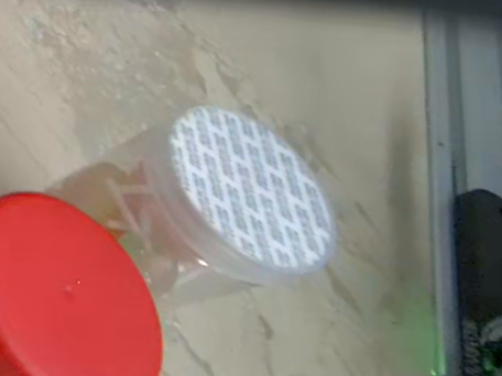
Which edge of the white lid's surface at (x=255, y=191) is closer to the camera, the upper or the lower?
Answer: Lower.
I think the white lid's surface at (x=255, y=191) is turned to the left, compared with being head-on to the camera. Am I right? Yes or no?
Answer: No.
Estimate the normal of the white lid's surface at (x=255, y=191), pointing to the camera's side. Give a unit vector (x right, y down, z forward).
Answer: x=0.66, y=-0.37, z=-0.65
